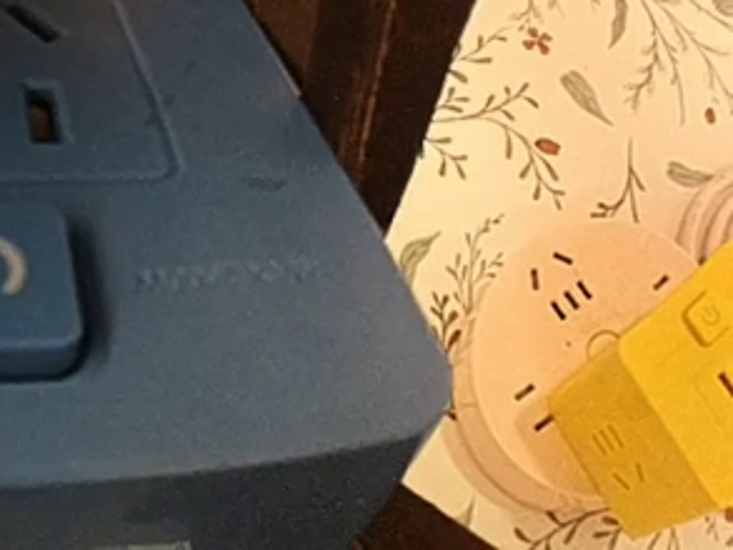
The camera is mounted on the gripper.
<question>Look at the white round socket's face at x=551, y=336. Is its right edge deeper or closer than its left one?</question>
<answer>Deeper.</answer>
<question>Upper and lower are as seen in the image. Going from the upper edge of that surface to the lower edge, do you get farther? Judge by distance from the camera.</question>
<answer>No.</answer>
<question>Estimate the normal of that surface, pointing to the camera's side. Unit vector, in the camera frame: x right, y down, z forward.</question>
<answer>(0.10, -0.39, -0.92)</answer>
